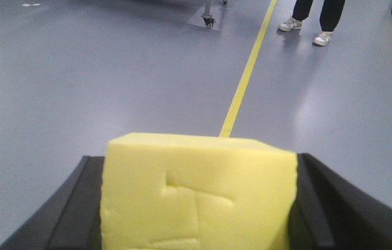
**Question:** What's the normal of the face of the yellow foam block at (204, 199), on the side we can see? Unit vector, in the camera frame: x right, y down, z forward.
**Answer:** x=0.04, y=0.11, z=-0.99

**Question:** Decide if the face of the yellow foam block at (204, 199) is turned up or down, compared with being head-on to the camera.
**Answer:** down

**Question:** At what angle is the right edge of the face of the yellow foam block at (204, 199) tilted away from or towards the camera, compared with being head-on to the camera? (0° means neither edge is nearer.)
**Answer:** 4 degrees away

